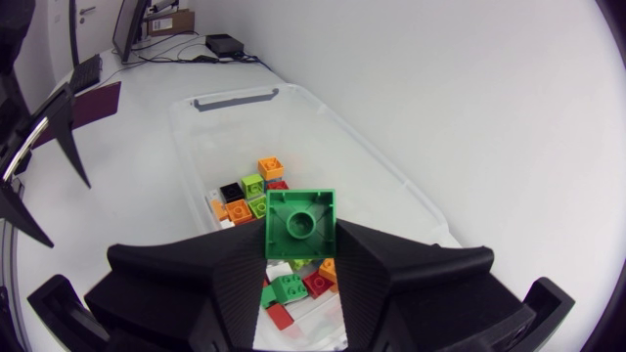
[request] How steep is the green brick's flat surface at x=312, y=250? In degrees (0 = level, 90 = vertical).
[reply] 20 degrees
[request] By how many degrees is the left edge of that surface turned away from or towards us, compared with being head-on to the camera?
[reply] 5 degrees towards
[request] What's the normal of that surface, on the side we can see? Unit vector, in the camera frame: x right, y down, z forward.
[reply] [0.09, -0.43, -0.90]
